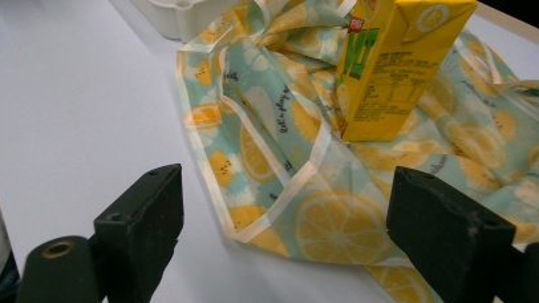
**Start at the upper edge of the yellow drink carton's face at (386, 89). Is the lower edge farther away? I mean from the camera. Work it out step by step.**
Normal (right, down, forward): x=0.04, y=0.79, z=-0.62
Result: Yes.

